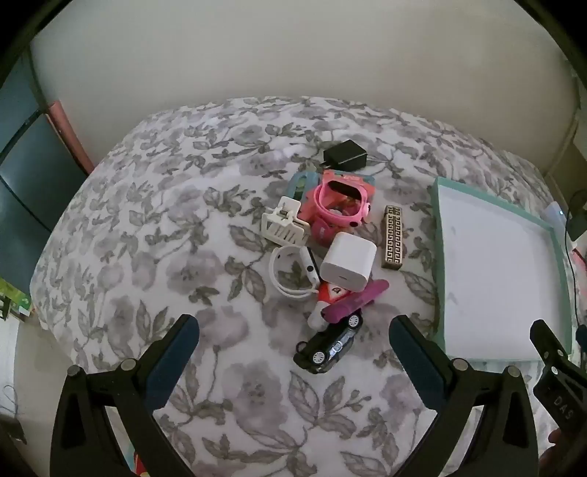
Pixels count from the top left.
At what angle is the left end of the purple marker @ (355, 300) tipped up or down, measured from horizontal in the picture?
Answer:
down by 31 degrees
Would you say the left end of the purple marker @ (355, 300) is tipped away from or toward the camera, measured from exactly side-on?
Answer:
toward
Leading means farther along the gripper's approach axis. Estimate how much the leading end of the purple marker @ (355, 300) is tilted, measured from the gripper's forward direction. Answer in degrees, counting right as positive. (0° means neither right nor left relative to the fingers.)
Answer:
56
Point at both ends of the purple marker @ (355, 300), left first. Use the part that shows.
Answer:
(323, 319) and (387, 280)
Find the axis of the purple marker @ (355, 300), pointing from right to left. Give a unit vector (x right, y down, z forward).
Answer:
(-0.82, 0.24, -0.52)
